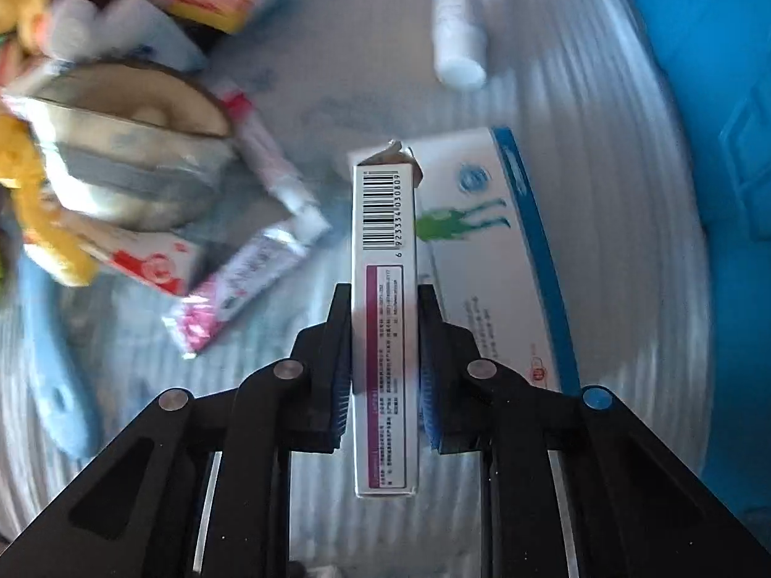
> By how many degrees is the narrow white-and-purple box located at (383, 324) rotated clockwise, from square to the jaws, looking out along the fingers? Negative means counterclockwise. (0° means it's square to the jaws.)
-1
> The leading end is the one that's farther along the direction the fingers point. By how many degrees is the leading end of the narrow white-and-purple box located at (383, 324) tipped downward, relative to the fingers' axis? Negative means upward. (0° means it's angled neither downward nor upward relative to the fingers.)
-55
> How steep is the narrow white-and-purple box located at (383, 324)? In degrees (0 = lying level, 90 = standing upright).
1 degree
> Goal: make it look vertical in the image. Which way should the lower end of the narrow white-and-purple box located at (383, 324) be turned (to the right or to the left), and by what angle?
turn it 1 degree left
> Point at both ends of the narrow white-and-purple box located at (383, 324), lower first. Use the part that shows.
(385, 497) and (382, 149)
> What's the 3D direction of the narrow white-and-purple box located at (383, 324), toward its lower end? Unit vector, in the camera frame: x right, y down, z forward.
x=0.01, y=0.99, z=-0.12
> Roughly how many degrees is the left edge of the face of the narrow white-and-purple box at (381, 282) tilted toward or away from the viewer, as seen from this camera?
3 degrees away
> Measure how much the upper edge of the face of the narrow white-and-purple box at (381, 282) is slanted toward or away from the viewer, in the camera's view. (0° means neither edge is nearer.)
7 degrees away
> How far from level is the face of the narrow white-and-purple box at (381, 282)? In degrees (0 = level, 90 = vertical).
3 degrees
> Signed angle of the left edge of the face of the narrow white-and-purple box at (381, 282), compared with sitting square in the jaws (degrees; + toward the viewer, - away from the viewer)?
-2
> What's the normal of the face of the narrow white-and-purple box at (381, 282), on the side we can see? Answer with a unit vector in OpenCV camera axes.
x=-0.04, y=-0.11, z=-0.99
